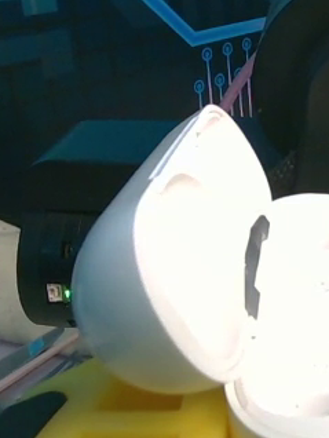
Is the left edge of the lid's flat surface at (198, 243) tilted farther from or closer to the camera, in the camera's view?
Closer
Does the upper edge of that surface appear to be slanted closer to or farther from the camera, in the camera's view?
Farther
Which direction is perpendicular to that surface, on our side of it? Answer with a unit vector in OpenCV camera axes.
[0.79, -0.41, -0.46]
